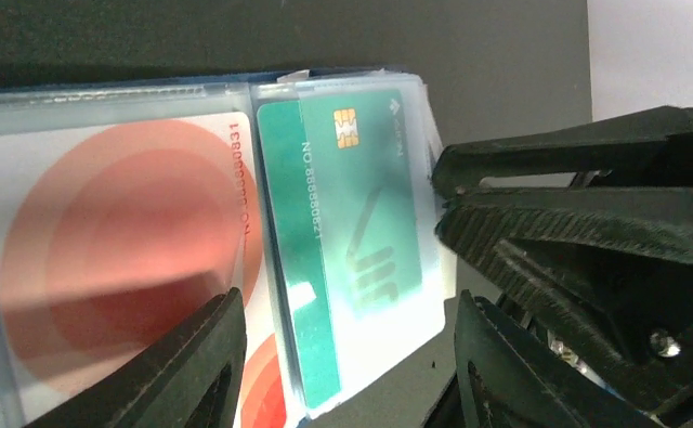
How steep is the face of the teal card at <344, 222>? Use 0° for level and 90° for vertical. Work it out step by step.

Normal (right, down, forward): x=0.69, y=0.09, z=-0.72
Up: x=0.79, y=0.07, z=-0.61
Result: 8°

